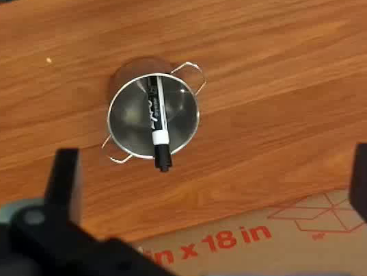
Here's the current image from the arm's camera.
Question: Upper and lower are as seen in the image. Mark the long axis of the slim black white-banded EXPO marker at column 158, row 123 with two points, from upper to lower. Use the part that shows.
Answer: column 153, row 76 and column 164, row 171

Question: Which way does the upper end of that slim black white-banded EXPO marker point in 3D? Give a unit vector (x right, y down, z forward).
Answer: x=-0.11, y=-0.98, z=0.14

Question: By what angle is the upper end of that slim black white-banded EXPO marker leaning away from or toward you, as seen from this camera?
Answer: Away from me by 10 degrees.

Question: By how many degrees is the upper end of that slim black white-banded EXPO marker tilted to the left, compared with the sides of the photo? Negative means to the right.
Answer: 6

